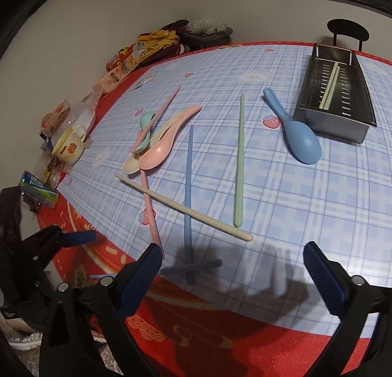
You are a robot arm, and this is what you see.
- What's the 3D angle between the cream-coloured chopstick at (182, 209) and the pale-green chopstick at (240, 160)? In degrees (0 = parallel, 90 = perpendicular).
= 67 degrees
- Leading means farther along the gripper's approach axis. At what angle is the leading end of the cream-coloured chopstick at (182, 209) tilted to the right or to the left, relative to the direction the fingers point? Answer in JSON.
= {"direction": "left", "degrees": 63}
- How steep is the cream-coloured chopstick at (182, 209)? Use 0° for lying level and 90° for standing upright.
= 2 degrees
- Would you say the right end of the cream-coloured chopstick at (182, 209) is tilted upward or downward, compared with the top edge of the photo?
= Down
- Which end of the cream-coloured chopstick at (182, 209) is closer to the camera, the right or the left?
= The right end
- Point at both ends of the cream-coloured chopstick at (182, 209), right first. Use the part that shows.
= (252, 239) and (114, 174)
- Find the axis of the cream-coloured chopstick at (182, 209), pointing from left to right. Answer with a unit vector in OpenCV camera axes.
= [0.79, 0.29, -0.55]
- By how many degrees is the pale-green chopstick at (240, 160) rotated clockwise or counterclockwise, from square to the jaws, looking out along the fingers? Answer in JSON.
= {"direction": "CW", "degrees": 4}
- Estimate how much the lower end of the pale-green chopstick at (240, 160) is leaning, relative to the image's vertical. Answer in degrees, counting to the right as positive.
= -2
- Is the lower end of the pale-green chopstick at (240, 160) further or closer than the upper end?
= Closer
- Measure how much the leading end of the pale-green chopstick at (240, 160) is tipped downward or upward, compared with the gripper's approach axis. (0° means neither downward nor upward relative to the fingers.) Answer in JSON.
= {"direction": "up", "degrees": 49}
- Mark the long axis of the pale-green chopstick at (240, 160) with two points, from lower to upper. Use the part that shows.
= (237, 227) and (242, 93)
